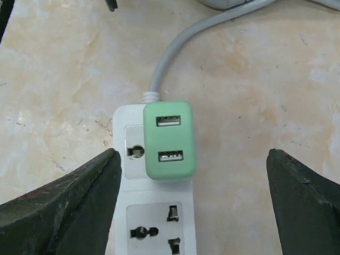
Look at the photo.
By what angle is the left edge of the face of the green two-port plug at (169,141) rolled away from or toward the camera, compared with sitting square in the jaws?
5 degrees toward
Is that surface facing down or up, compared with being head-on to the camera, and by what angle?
8 degrees up
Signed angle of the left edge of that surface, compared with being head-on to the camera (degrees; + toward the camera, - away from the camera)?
0
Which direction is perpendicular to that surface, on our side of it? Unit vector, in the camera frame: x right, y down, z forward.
(0.01, -0.18, -0.98)
